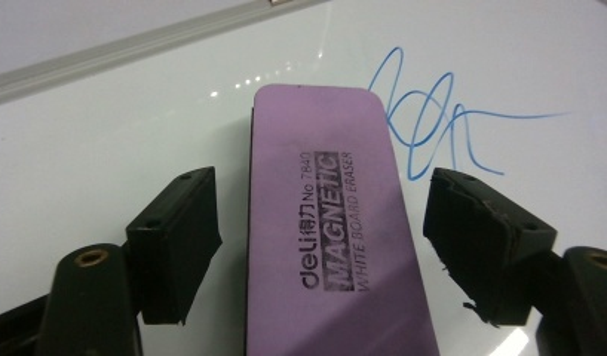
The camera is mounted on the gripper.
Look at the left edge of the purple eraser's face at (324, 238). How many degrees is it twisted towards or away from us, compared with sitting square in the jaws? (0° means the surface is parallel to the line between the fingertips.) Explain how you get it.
Normal (right, down, forward): (0.09, -0.50, -0.86)
Line between the fingertips: (1.00, 0.00, 0.03)
Result: towards us by 4 deg
